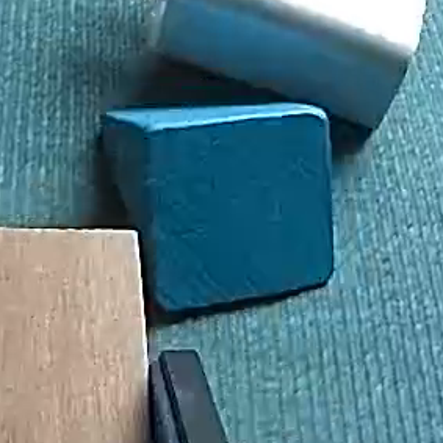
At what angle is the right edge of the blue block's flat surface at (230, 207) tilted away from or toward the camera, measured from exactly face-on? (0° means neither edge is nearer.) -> away by 21°
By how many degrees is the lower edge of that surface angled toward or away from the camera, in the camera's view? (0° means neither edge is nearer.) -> away by 7°
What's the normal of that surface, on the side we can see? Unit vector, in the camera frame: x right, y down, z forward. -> x=0.35, y=0.13, z=-0.93
